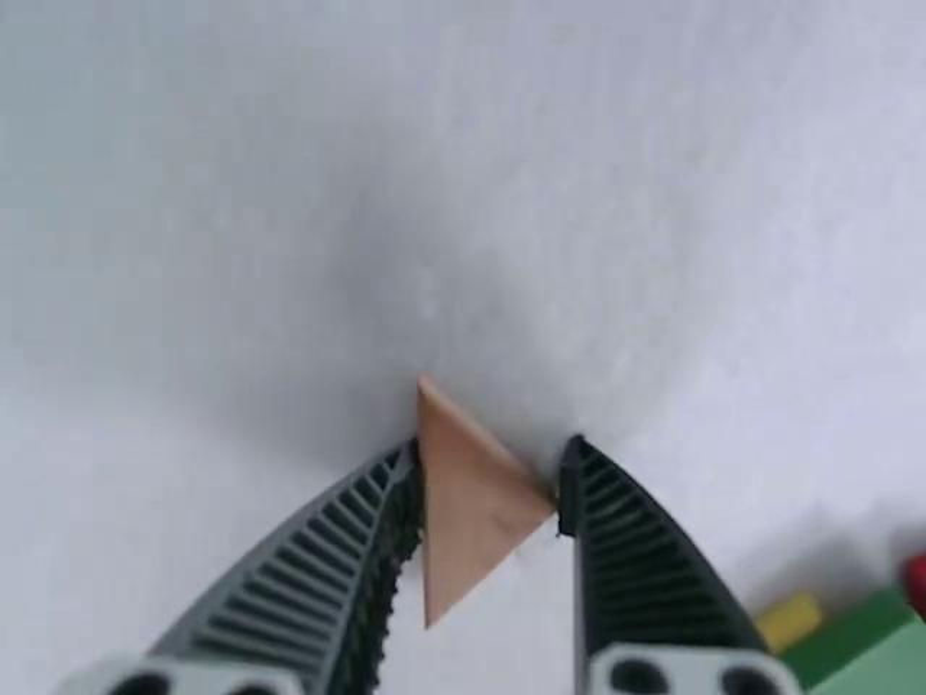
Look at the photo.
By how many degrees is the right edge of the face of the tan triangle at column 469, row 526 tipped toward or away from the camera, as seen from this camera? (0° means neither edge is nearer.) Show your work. Normal (right, down, forward): x=0.09, y=0.26, z=-0.96
Result: 6° away
